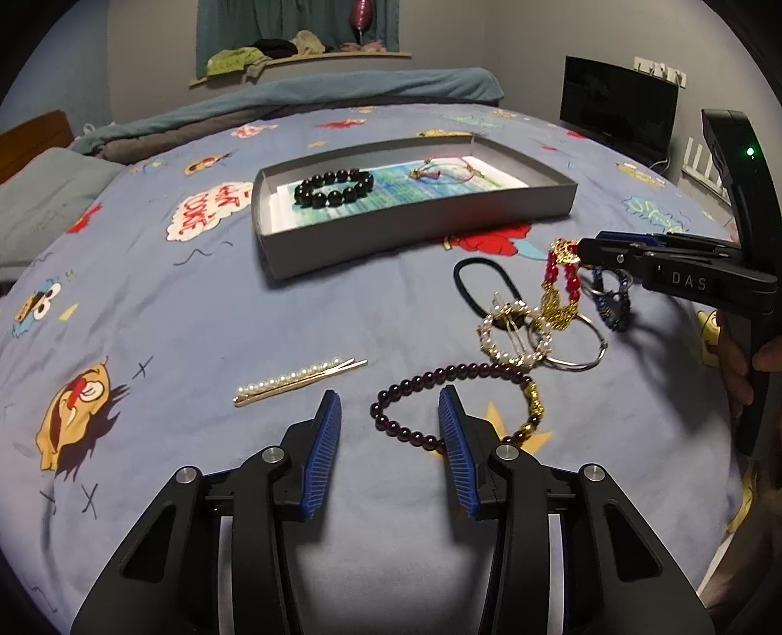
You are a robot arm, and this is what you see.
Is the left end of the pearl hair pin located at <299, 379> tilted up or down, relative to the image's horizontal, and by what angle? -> Down by 17°
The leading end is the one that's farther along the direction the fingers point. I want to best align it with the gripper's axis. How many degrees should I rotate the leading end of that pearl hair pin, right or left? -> Turn it left by 71°
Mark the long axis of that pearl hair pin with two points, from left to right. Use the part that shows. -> <232, 399> and <366, 357>
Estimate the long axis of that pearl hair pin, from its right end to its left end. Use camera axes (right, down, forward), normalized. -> [-0.92, 0.28, -0.27]
